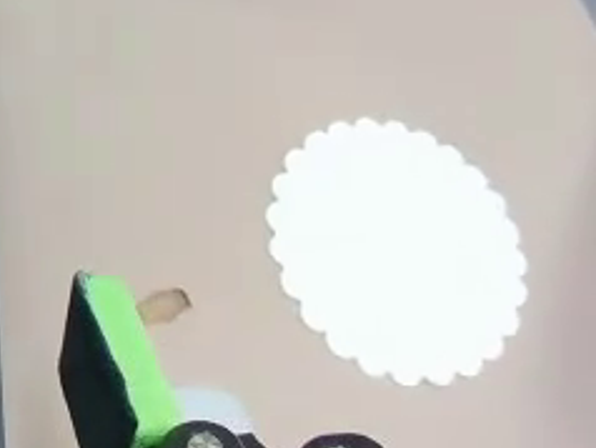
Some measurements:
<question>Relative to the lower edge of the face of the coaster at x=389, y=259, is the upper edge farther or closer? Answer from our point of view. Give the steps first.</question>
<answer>Normal (right, down, forward): (0.34, -0.53, -0.77)
Result: farther</answer>
